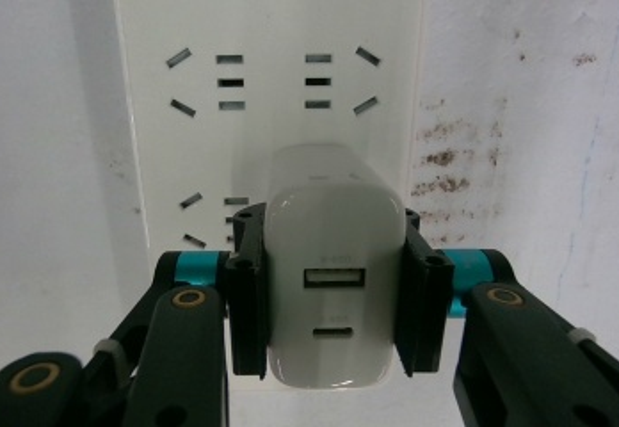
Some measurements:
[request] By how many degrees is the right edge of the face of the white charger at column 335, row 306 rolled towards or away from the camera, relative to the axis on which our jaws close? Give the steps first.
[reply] Normal (right, down, forward): [0.13, 0.30, -0.95]
Line between the fingertips: [1.00, 0.01, 0.08]
Result: 4 degrees away.
